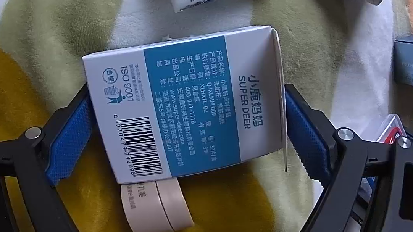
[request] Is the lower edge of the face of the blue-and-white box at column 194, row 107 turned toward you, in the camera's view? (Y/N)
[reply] N
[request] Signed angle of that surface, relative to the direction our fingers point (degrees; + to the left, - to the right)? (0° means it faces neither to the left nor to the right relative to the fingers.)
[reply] -4
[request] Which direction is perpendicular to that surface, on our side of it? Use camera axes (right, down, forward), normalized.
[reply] (0.15, 0.33, -0.93)
